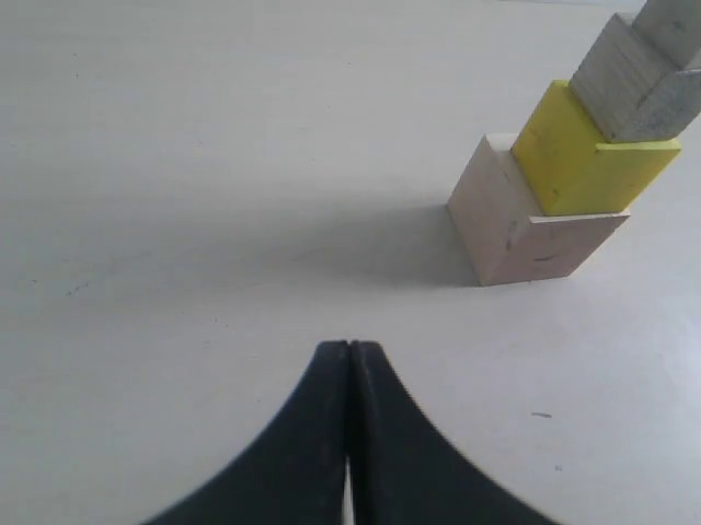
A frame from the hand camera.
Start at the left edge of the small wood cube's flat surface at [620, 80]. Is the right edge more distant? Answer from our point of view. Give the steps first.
Normal (right, down, forward): (-0.92, 0.11, -0.37)
Result: no

